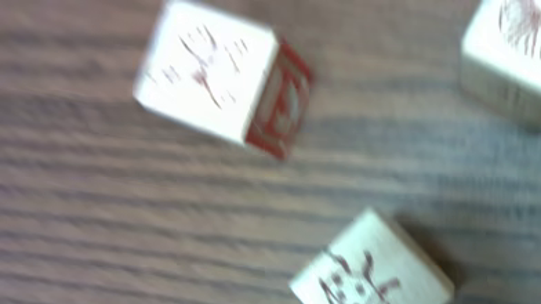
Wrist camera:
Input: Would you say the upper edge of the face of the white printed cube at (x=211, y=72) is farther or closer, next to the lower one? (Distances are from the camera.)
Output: farther
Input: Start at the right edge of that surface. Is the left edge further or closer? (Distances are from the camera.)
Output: further
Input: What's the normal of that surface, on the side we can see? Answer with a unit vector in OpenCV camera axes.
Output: (-0.39, -0.19, -0.90)
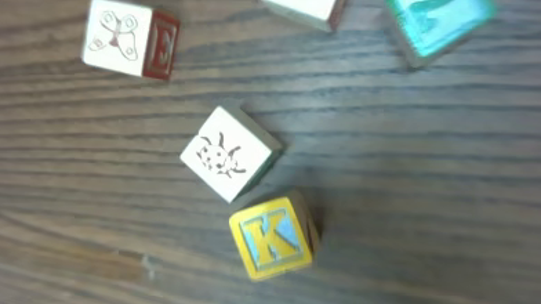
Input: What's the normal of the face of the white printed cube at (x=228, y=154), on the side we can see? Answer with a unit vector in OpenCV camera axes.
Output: (-0.23, 0.07, -0.97)
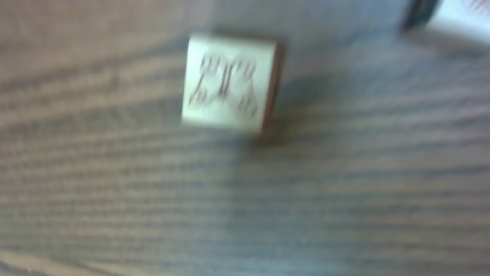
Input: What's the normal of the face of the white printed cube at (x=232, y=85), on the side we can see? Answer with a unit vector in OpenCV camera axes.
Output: (-0.14, 0.17, -0.97)
